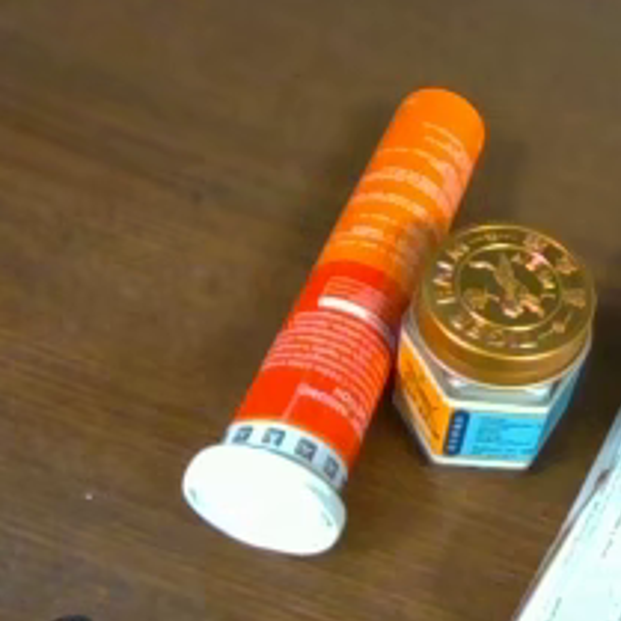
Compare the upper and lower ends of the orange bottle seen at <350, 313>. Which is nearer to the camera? the lower end
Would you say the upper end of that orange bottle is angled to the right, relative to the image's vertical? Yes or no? yes
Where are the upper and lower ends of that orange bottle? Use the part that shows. <456, 95> and <242, 541>
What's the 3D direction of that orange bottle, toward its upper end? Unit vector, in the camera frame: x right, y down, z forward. (0.36, -0.71, 0.60)
